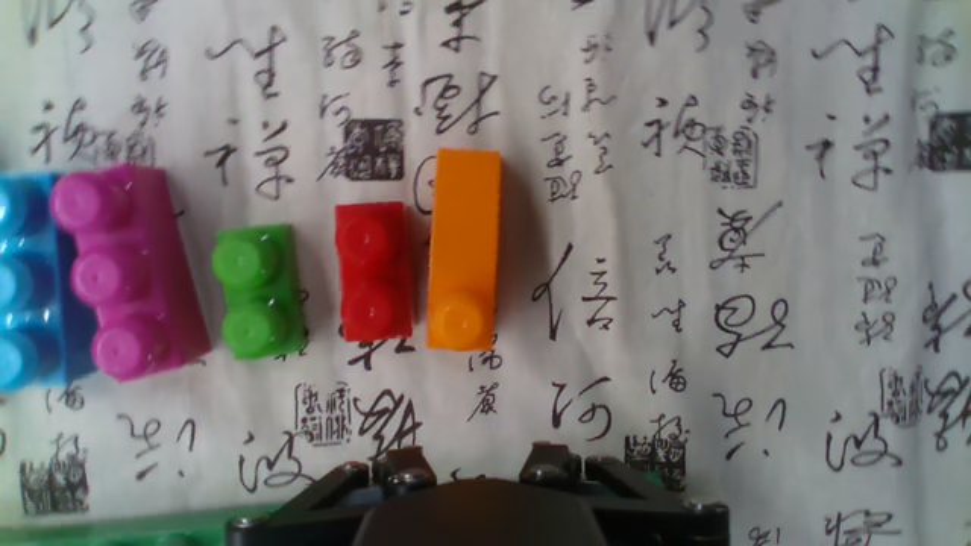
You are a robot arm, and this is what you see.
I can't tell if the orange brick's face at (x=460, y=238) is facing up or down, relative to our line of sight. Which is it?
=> up
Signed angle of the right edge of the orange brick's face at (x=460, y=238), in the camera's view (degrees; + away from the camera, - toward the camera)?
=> 2
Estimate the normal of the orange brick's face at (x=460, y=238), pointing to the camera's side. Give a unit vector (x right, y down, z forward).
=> (0.07, -0.19, -0.98)
